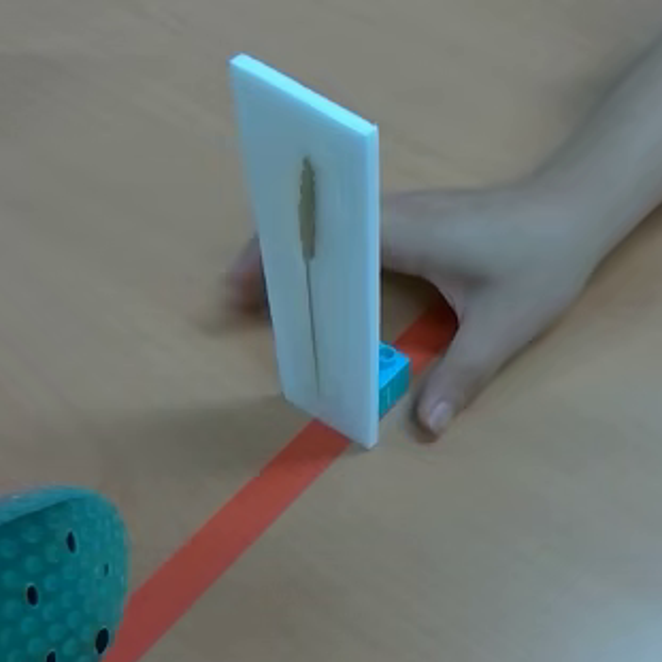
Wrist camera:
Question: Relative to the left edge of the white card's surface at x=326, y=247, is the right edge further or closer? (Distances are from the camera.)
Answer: closer

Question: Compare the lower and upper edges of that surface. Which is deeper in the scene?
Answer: lower

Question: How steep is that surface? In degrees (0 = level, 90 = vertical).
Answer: 87 deg

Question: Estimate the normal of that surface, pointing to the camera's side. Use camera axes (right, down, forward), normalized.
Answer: (-0.61, 0.58, -0.54)

